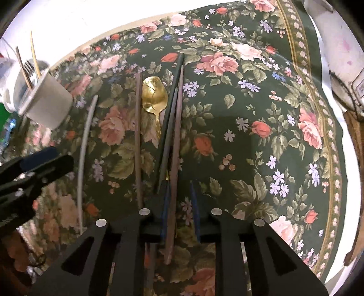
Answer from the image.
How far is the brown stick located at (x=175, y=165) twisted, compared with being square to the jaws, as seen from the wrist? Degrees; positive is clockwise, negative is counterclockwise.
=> 4
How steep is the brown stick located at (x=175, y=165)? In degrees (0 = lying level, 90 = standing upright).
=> 0 deg
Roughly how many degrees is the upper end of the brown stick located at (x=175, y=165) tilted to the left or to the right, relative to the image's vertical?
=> right by 4 deg
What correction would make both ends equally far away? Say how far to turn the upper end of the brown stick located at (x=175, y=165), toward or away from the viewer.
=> turn it toward the viewer by 18 deg
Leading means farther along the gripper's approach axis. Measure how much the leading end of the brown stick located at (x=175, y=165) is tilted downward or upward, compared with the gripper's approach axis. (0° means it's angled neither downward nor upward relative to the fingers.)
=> up by 59 deg
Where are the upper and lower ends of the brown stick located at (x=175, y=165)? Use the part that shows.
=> (x=182, y=65) and (x=168, y=264)
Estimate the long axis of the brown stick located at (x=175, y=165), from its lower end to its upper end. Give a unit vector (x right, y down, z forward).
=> [0.05, -0.95, 0.30]
